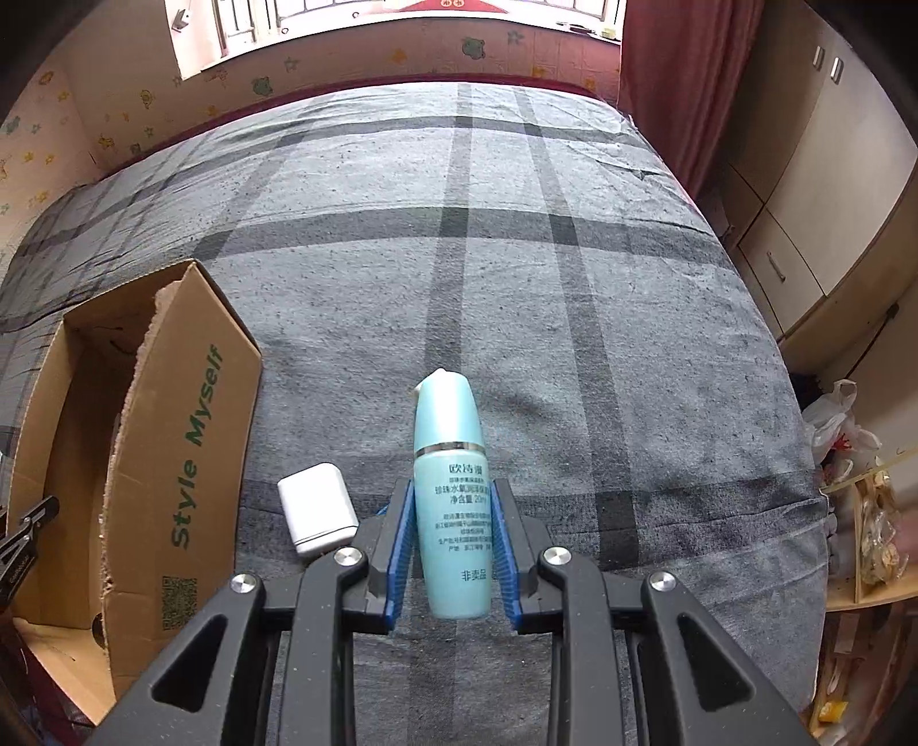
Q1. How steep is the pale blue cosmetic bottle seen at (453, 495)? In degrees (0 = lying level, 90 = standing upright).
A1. 3°

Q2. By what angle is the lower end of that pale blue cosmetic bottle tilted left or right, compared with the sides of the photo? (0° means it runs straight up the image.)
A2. right by 4°

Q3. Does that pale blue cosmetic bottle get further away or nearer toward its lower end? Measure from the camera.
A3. nearer

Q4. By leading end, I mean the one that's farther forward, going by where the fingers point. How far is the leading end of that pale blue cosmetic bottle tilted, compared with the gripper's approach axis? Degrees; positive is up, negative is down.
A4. 47

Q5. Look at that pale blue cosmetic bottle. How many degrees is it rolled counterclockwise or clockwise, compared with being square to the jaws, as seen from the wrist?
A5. counterclockwise by 6°

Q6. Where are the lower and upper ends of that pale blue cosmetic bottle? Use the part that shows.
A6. (462, 620) and (444, 368)

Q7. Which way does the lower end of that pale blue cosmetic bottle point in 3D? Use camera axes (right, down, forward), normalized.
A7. x=0.08, y=0.84, z=-0.54

